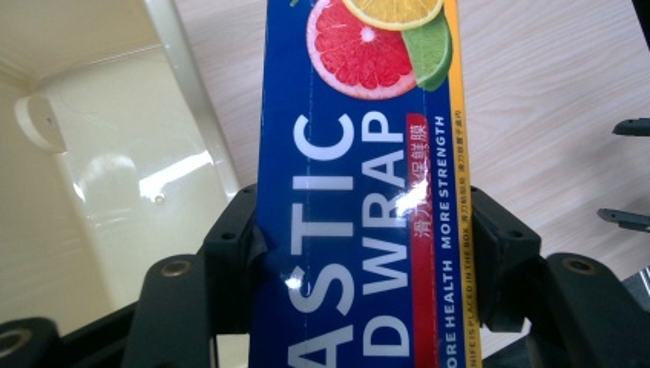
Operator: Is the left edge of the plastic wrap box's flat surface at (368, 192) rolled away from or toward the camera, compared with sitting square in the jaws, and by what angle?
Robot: 0°
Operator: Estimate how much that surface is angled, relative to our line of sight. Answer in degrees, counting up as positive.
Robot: 10
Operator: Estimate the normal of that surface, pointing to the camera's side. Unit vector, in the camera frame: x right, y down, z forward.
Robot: (0.00, -0.20, -0.98)
